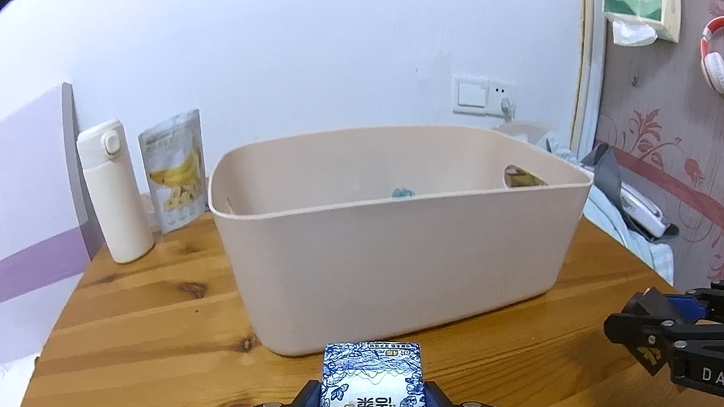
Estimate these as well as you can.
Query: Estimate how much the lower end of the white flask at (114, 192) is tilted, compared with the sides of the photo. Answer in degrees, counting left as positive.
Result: -12
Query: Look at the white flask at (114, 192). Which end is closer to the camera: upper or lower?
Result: Upper.
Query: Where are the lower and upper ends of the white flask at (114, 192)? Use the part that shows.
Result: (132, 260) and (103, 122)
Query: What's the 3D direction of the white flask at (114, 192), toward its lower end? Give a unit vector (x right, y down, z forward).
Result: (-0.07, 0.92, 0.38)
